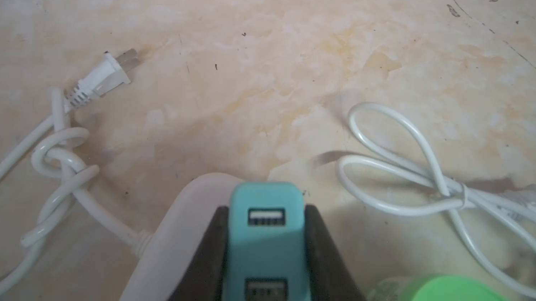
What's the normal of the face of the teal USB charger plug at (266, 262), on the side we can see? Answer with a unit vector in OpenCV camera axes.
[0.00, -0.11, -0.99]
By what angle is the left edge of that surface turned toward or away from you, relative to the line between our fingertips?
1 degree away from me
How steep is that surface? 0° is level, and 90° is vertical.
15 degrees
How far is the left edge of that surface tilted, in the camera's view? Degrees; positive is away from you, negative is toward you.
0
